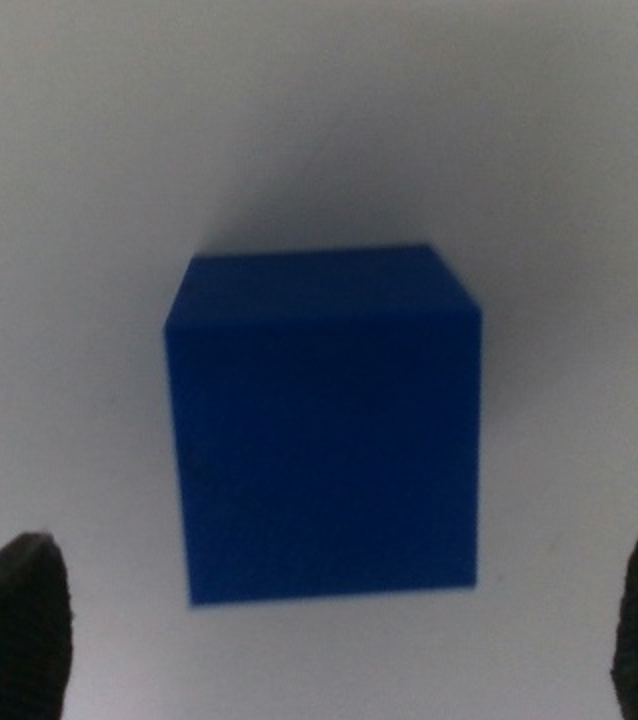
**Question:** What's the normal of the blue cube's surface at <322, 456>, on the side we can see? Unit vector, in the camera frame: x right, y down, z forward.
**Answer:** (0.05, 0.29, -0.96)

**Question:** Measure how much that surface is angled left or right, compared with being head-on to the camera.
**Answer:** Right by 3°.

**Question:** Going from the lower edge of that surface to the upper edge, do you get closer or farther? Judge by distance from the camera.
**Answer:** Closer.

